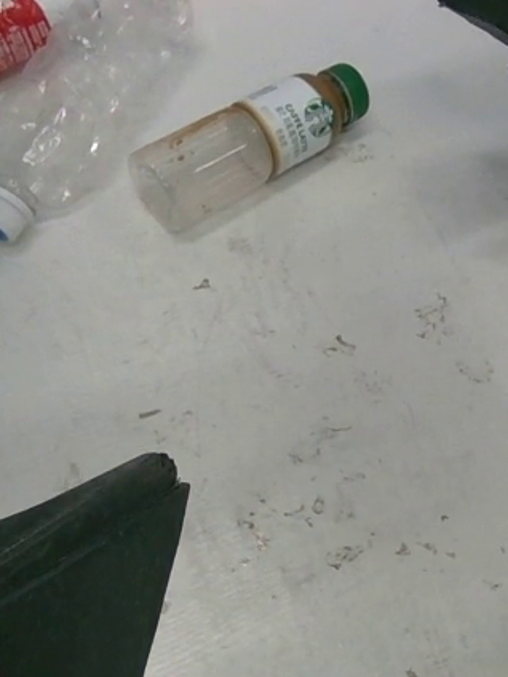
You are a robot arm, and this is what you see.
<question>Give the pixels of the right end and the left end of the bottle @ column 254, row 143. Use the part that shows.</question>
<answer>column 364, row 82 and column 144, row 204</answer>
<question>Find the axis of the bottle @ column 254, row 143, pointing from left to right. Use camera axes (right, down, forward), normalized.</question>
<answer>[0.79, -0.56, 0.25]</answer>
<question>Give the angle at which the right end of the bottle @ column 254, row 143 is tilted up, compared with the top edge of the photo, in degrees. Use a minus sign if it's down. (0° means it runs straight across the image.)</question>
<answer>29</answer>
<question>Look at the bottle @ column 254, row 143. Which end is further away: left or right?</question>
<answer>The right end.</answer>
